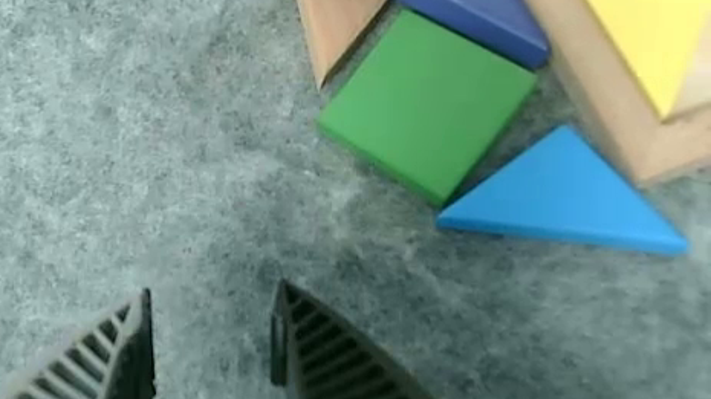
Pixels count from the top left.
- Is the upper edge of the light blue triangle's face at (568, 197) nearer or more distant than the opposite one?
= More distant.
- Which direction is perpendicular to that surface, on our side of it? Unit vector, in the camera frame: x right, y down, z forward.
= x=0.04, y=-0.25, z=-0.97
